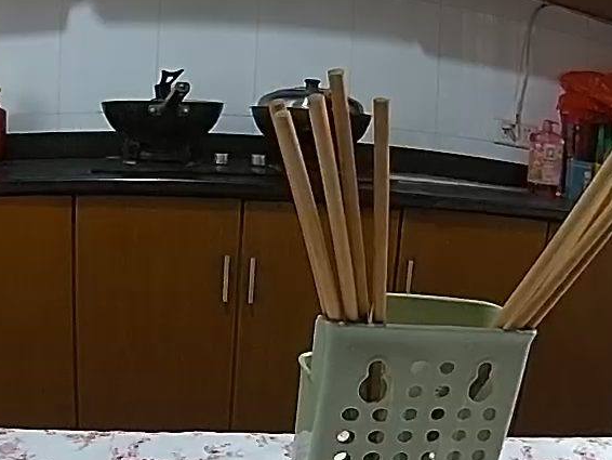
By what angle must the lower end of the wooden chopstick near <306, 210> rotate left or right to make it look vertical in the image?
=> turn it left by 15°
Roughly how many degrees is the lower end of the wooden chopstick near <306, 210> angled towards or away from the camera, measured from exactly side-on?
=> away from the camera by 33°
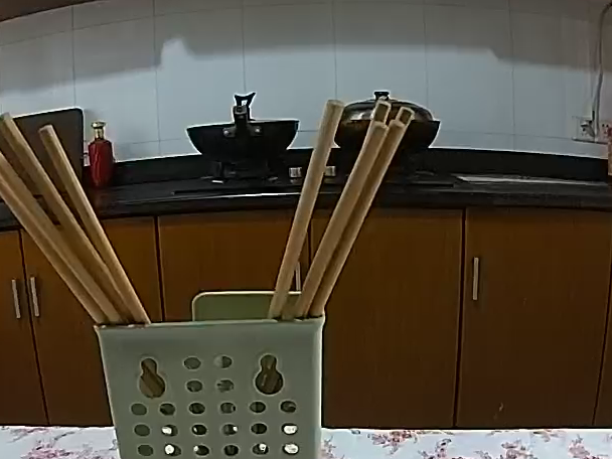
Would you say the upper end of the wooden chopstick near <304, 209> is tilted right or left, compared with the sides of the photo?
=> right
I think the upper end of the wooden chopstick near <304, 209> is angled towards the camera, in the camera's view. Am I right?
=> yes
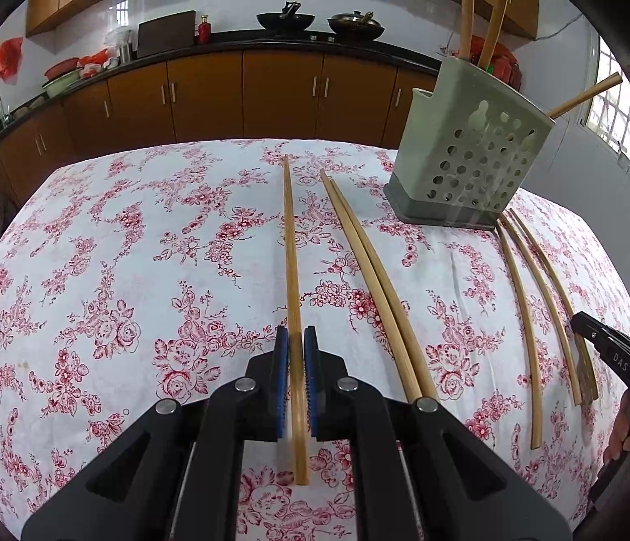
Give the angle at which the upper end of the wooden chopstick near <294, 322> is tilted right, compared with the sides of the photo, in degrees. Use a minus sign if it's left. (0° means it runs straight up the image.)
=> -3
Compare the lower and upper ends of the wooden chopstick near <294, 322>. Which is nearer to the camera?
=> the lower end
